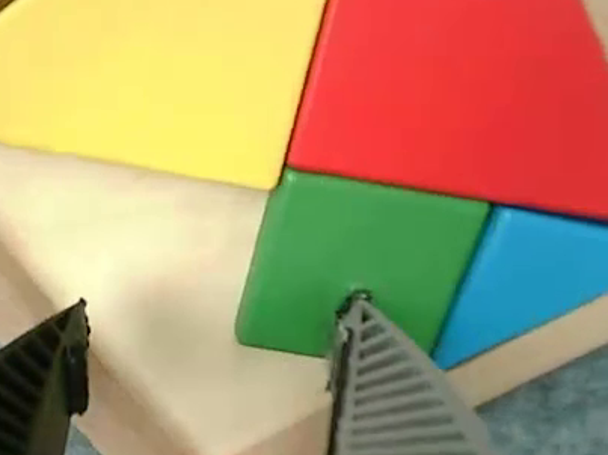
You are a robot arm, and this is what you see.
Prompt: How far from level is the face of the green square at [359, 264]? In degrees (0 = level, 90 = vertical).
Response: 1°

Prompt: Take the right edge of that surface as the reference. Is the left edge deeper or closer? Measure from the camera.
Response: Closer

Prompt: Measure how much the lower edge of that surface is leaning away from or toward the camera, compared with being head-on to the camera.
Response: 28° away from the camera

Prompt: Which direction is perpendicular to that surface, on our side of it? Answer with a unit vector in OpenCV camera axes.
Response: (0.19, 0.41, -0.89)

